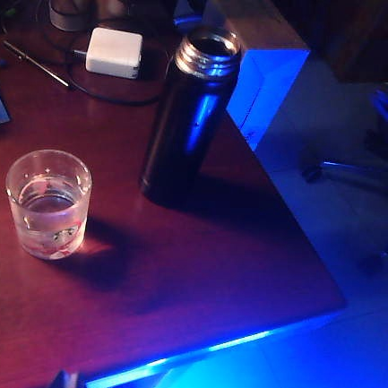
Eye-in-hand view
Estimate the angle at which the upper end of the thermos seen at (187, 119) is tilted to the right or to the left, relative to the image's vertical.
17 degrees to the right
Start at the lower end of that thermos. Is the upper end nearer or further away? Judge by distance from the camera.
nearer
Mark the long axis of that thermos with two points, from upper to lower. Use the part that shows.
(216, 23) and (161, 204)
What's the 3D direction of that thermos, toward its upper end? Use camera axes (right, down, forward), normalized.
[0.24, -0.63, -0.74]
